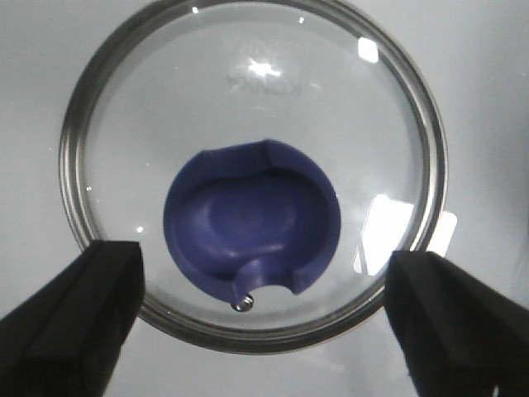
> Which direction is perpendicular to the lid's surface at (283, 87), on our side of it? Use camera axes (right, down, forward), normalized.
[-0.01, 0.29, -0.96]
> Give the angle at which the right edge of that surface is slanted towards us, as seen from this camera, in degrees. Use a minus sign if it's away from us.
-2
